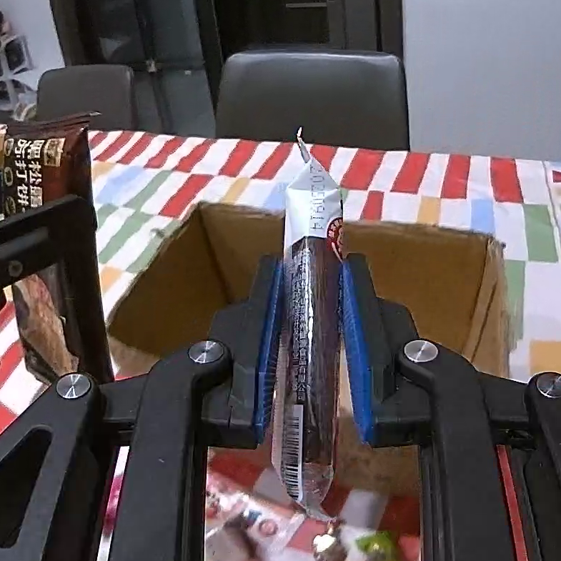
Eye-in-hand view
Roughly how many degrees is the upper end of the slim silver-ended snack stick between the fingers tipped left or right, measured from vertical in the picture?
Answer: Right by 2°.
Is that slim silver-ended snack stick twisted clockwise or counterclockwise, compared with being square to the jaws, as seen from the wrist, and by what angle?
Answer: Clockwise by 3°.
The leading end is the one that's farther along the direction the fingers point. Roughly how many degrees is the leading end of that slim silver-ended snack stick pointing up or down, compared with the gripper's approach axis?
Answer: Up by 47°.
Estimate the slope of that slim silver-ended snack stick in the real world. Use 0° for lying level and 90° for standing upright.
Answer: 31°.
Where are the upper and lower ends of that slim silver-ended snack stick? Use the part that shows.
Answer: (317, 130) and (303, 512)
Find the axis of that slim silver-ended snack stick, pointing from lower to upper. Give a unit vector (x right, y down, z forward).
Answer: [0.06, -0.98, 0.19]
